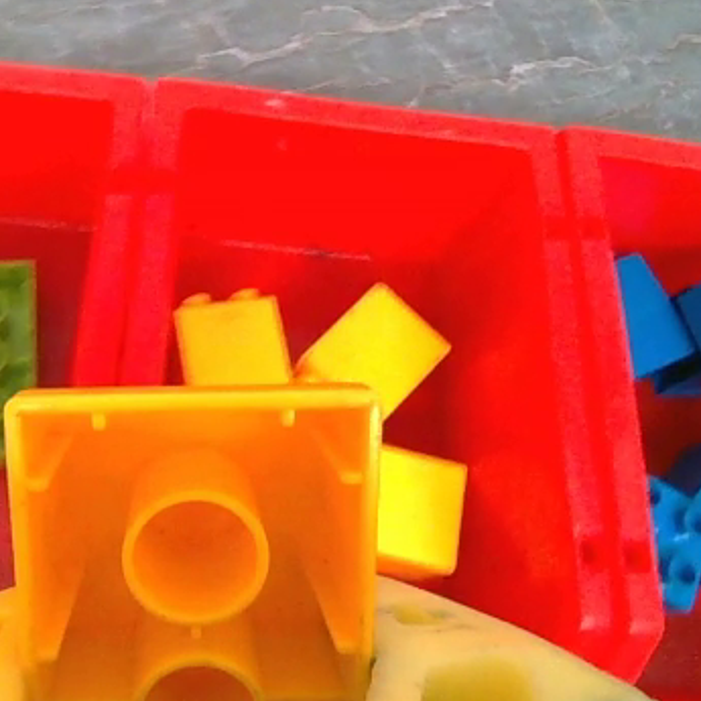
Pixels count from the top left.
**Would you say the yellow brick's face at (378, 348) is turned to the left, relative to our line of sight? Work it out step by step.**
Normal (right, down, forward): [0.27, -0.32, -0.91]
Result: no

